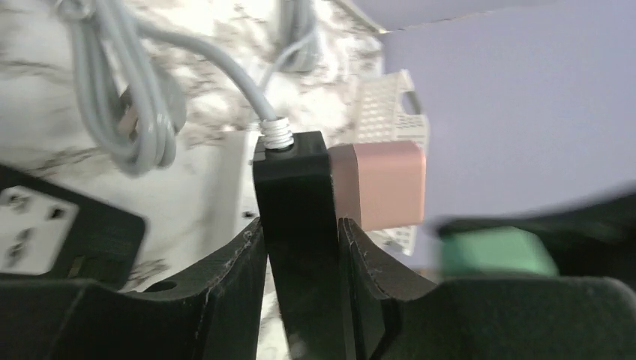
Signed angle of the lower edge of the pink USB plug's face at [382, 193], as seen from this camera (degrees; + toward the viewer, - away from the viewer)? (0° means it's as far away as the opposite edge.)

-25

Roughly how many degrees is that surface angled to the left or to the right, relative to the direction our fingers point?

Right by 6°

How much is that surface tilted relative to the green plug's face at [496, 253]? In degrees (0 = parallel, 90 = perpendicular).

74°

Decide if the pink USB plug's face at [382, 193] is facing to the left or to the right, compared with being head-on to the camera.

Right

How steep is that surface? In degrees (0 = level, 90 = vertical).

57°

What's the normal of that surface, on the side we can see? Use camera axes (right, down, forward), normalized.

[0.10, 0.38, -0.92]

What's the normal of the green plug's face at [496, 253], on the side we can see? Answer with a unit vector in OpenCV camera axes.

[-0.15, -0.76, -0.63]

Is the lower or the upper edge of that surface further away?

Upper

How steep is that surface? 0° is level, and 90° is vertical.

81°

